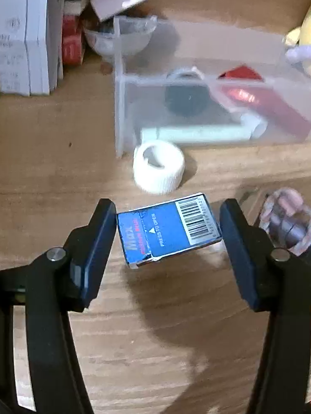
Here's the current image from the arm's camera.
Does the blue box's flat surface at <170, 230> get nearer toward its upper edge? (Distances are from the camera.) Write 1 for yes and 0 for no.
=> 0
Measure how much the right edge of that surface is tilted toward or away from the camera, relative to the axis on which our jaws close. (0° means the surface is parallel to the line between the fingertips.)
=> 4° away from the camera.
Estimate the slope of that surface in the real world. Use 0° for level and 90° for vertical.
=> 7°.
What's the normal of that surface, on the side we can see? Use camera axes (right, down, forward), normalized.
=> (0.04, -0.45, -0.89)
